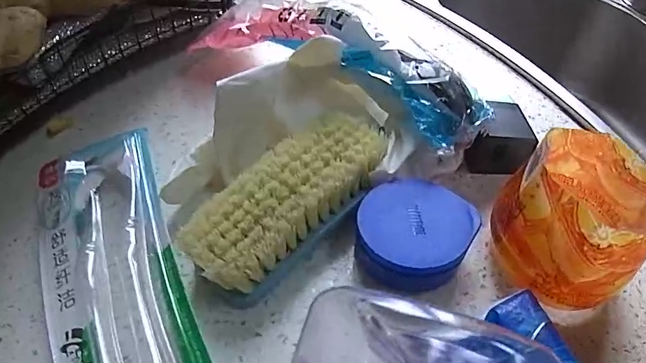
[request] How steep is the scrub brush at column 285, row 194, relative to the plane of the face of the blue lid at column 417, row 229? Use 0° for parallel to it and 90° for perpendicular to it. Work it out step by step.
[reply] Ends: right column 374, row 122; left column 203, row 274
Axis, left to right (right, down, forward): [0.66, -0.59, 0.46]
Other normal: [-0.03, -0.68, -0.73]
Result: 2°
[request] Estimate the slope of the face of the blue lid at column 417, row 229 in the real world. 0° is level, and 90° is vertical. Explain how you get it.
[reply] Normal (right, down, forward): [-0.03, -0.68, -0.73]
Up: [-0.01, -0.69, -0.73]
Result: 2°
